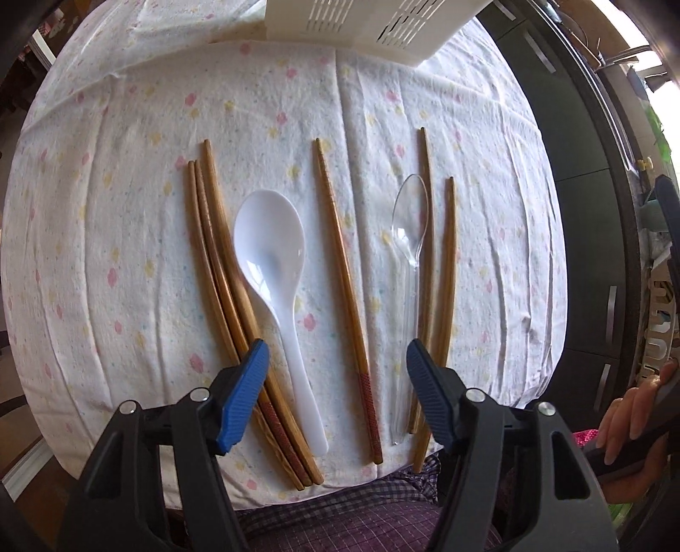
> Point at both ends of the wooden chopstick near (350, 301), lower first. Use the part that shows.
(380, 464) and (317, 138)
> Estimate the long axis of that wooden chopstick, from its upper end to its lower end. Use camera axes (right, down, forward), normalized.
[0.19, 0.98, 0.04]
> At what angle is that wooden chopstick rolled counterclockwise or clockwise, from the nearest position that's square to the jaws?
12 degrees counterclockwise
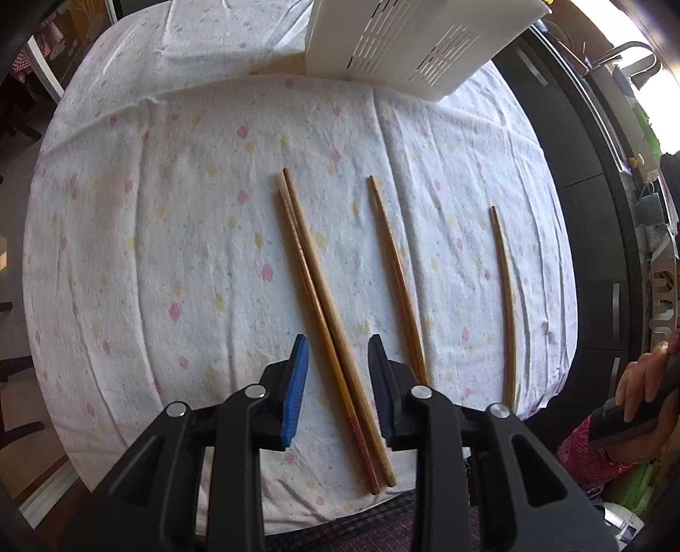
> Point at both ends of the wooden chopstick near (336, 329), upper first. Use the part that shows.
(284, 168) and (391, 487)
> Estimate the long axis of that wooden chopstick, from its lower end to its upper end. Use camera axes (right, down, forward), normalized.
[-0.31, -0.95, -0.01]
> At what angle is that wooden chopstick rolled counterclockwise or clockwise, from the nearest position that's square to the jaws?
19 degrees counterclockwise
